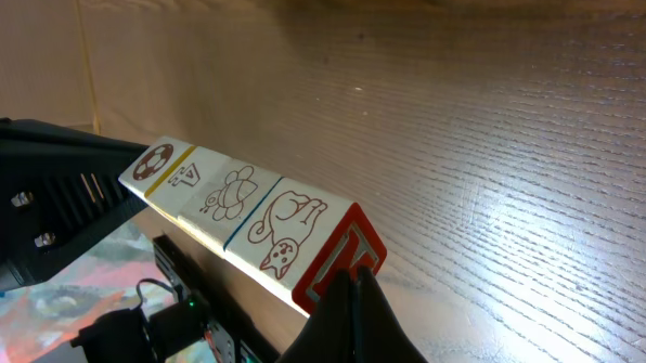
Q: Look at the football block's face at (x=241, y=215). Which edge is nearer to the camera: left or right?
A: right
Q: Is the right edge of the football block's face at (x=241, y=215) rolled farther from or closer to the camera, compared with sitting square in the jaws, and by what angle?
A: closer by 21 degrees
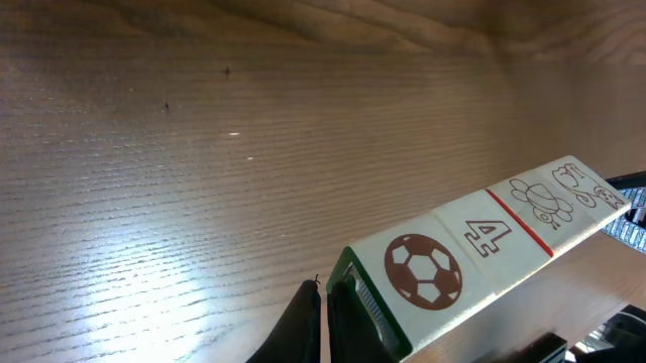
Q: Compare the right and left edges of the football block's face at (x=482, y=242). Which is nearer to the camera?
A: left
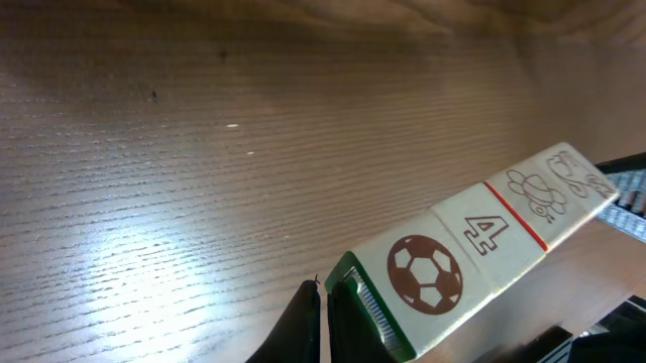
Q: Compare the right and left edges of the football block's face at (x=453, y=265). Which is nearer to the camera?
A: left
